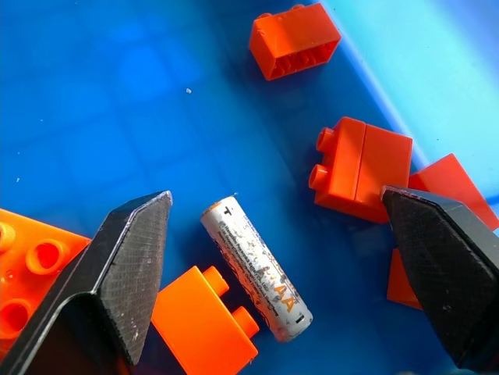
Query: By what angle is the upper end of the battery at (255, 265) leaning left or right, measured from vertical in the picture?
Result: Left by 32 deg
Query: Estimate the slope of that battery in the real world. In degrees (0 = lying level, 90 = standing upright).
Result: 2 deg
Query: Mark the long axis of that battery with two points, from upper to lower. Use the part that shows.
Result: (216, 202) and (298, 335)
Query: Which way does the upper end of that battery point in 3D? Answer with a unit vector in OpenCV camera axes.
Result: (-0.53, -0.83, 0.15)
